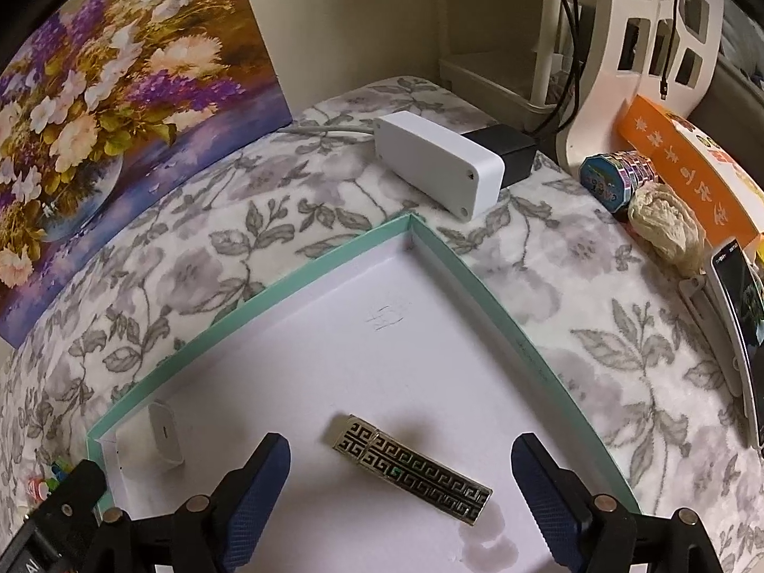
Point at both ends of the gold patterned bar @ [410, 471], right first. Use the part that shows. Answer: [482, 509] and [341, 430]
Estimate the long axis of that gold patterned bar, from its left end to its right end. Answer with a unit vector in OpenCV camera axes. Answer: x=0.84, y=0.39, z=-0.37
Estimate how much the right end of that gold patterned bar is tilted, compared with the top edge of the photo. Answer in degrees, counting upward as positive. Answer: -29
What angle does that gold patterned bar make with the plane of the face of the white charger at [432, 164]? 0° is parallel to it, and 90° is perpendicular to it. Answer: 21 deg
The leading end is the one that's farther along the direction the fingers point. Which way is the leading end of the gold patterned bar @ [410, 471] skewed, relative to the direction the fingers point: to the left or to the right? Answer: to the left
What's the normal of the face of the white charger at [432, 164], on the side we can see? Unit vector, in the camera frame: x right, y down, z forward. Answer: x=-0.80, y=0.49, z=-0.35
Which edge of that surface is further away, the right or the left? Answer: the left edge
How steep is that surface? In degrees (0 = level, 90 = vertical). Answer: 83 deg
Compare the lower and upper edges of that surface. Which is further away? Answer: the lower edge
